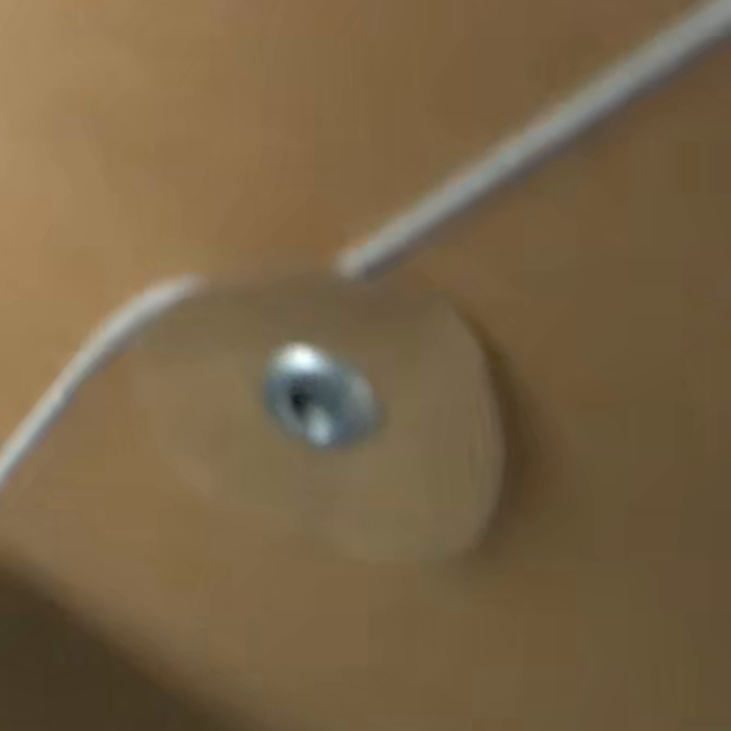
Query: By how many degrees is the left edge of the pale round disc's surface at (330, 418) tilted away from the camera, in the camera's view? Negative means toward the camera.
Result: 11
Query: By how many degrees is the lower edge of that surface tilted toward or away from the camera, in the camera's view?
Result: 37° away
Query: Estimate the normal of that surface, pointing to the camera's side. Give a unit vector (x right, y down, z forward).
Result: x=-0.13, y=0.56, z=-0.82
